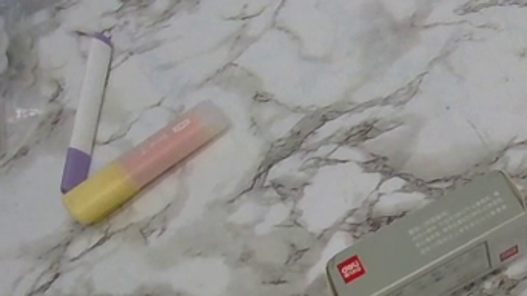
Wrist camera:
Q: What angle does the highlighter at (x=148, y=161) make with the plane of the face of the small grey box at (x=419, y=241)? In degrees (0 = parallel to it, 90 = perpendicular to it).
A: 3°
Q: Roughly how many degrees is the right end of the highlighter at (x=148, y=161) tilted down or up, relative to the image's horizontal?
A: up by 35°
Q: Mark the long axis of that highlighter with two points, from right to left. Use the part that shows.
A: (x=220, y=110) and (x=71, y=215)
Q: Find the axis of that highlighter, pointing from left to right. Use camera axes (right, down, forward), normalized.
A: x=0.80, y=-0.60, z=0.04
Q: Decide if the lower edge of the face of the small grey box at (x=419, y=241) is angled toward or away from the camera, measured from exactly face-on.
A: toward the camera
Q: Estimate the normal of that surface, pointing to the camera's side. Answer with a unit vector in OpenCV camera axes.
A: x=-0.38, y=-0.49, z=-0.78
